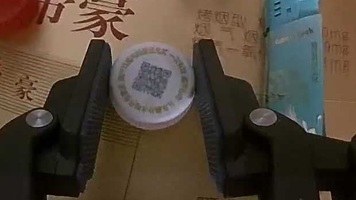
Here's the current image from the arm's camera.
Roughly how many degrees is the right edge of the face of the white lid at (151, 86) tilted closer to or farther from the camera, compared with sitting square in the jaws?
closer by 2°

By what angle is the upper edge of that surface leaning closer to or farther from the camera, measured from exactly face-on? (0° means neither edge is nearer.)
farther by 18°

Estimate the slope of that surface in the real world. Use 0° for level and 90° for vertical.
1°

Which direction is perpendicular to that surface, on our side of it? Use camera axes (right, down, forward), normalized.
[0.03, -0.27, -0.96]

